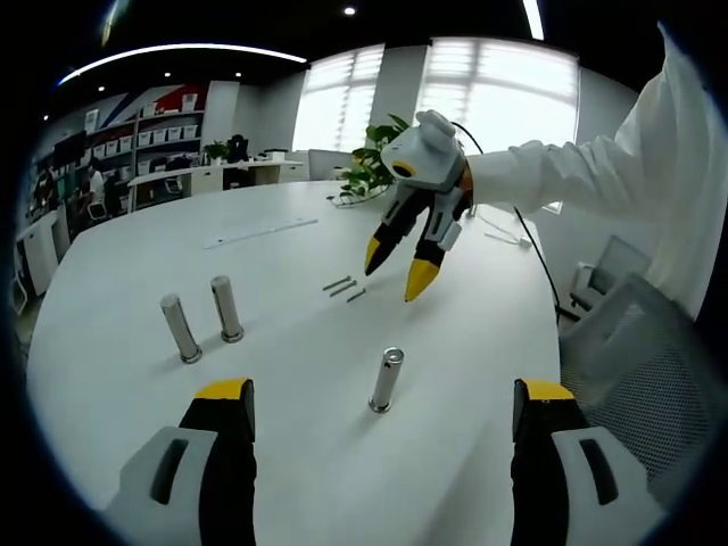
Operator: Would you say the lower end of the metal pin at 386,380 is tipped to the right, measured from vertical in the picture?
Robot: no
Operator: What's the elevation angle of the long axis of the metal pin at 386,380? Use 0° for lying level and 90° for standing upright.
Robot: 89°
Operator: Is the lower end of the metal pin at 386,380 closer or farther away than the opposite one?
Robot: farther away
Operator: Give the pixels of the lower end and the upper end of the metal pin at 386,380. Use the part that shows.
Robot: 377,412 and 396,347
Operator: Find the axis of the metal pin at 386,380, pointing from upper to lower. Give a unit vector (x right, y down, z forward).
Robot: x=-0.12, y=0.88, z=0.46
